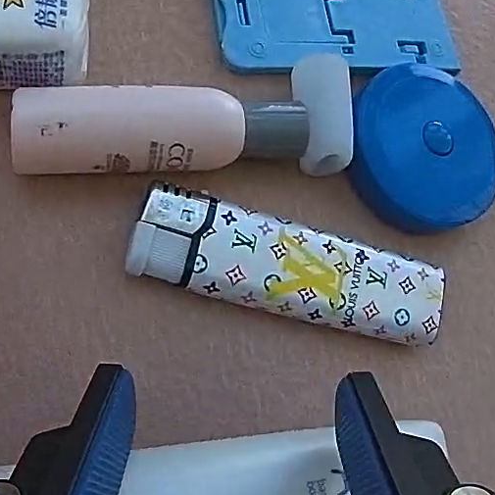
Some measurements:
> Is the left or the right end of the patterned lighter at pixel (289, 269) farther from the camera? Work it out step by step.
Ends: right (444, 312); left (135, 226)
Axis, left to right (right, down, forward): [0.94, 0.27, 0.22]
Result: the right end
